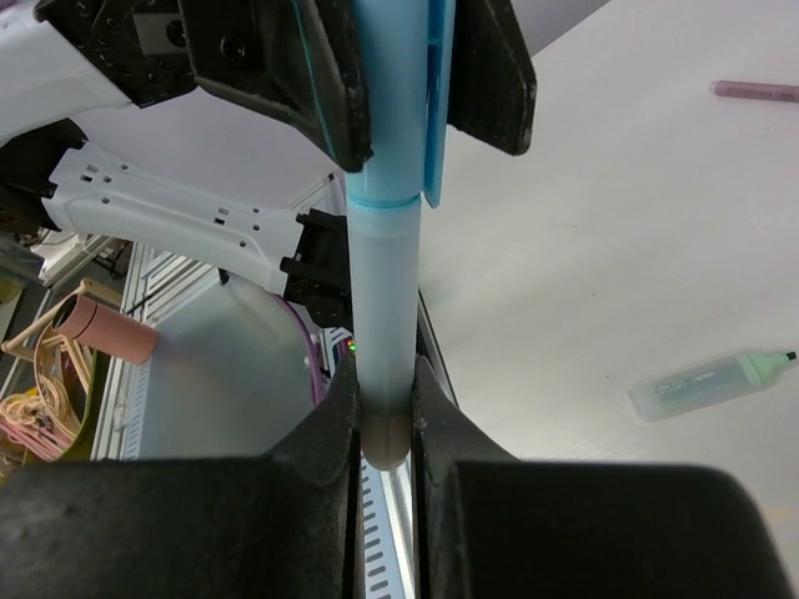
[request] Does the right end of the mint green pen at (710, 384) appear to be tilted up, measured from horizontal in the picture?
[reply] yes
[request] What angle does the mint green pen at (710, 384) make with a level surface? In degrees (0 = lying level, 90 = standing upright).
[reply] 5°
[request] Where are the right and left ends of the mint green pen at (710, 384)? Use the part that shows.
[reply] (798, 356) and (634, 408)
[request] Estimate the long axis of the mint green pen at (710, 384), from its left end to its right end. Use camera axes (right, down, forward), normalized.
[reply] (0.79, -0.42, -0.45)
